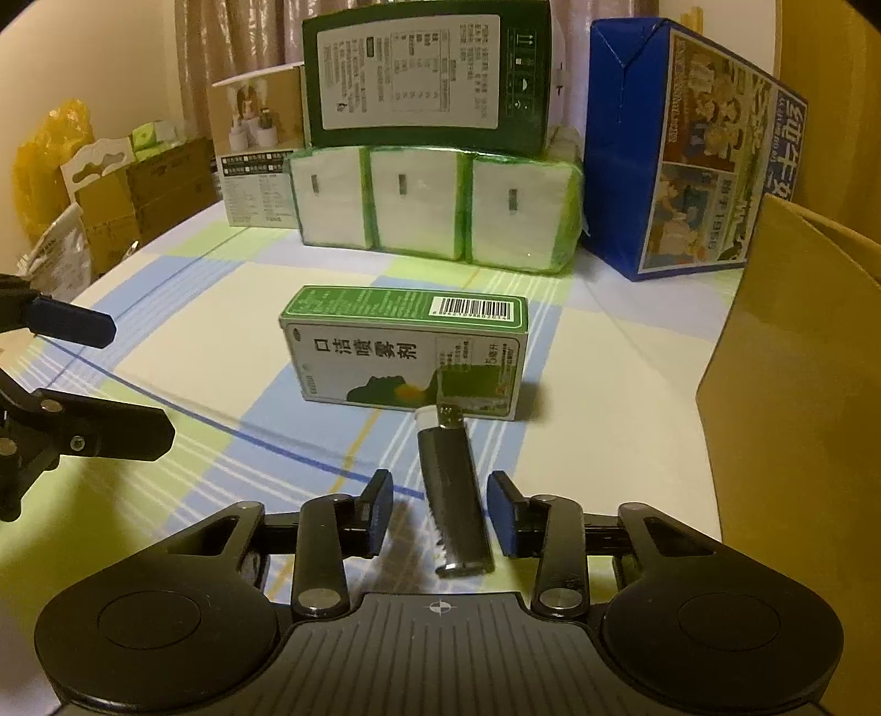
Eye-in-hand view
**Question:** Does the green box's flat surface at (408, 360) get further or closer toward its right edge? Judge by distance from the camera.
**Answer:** closer

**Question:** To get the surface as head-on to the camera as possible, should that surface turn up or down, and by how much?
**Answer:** turn it up by 38°

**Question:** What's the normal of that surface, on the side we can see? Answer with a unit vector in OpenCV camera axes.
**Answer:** (-0.12, 0.60, -0.79)

